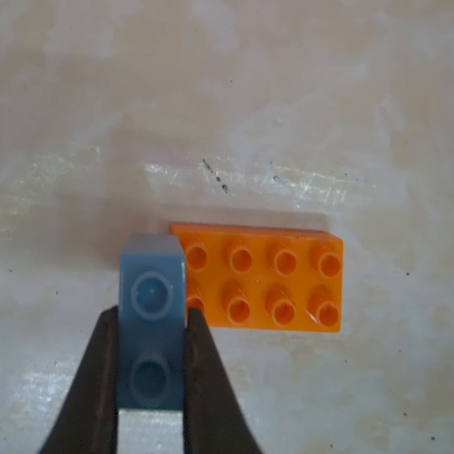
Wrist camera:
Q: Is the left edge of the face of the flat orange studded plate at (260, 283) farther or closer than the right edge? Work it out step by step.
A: Normal (right, down, forward): (0.26, 0.14, -0.96)
Result: closer
